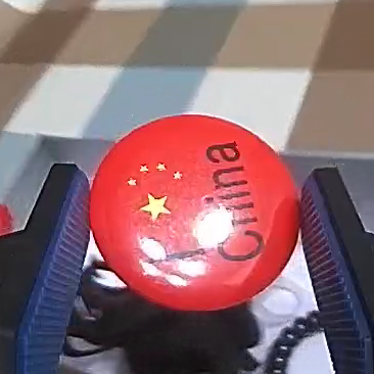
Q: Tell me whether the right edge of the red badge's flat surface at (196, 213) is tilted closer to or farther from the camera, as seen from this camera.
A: Farther.
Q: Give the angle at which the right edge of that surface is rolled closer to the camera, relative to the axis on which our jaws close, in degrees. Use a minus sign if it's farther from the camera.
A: -9
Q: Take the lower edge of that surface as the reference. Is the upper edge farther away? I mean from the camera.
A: Yes.
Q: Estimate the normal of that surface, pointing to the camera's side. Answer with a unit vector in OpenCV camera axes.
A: x=0.15, y=-0.40, z=-0.90
